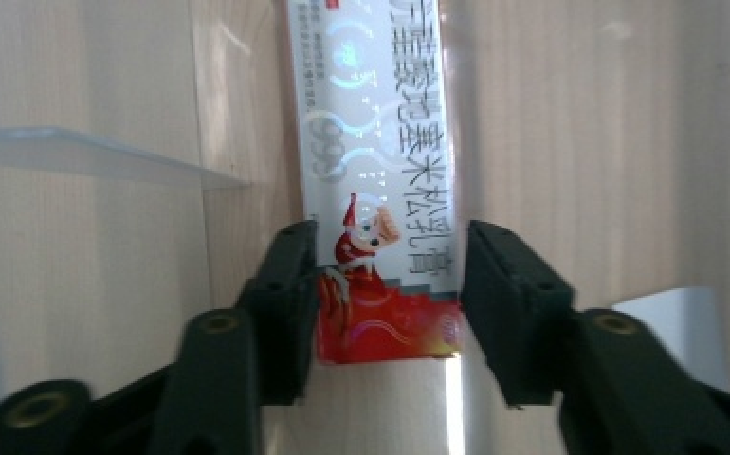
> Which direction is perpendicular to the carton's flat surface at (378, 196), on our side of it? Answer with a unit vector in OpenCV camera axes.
(0.01, 0.06, -1.00)
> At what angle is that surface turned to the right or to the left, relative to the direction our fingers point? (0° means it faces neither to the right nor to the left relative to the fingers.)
1° left
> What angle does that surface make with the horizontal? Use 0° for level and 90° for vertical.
2°
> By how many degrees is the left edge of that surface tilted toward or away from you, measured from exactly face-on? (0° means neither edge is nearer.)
2° toward
